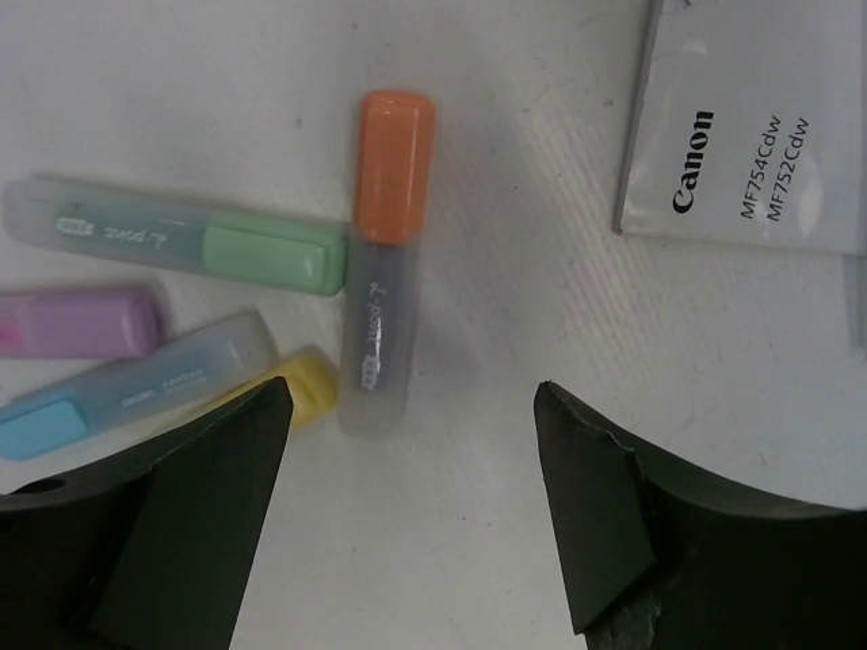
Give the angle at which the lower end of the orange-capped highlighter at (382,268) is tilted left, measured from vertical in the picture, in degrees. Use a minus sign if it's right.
4
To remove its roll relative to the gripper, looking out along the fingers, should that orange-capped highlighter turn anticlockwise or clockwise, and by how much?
Turn it 6 degrees anticlockwise.
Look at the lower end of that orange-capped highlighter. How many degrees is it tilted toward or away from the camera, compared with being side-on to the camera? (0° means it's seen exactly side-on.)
18 degrees away from the camera.
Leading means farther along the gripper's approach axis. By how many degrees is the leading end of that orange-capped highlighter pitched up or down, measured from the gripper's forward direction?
62 degrees up.
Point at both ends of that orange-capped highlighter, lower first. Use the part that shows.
(371,436) and (394,89)
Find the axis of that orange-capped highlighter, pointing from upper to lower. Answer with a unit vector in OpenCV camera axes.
[-0.10, 0.92, 0.37]
